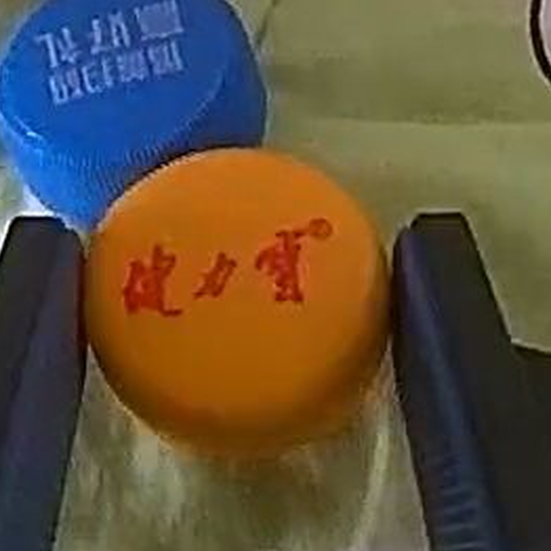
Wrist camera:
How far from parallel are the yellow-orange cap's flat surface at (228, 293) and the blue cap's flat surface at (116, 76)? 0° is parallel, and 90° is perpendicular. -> 7°
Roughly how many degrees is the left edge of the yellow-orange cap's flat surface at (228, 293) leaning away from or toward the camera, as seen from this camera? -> 3° away
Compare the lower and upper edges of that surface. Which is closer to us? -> Lower
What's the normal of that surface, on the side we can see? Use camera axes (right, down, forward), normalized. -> x=-0.01, y=-0.30, z=-0.95
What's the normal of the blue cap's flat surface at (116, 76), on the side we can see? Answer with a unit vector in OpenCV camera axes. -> x=-0.11, y=-0.37, z=-0.92
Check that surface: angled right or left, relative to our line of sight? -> Left
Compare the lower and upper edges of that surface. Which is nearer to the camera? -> Lower
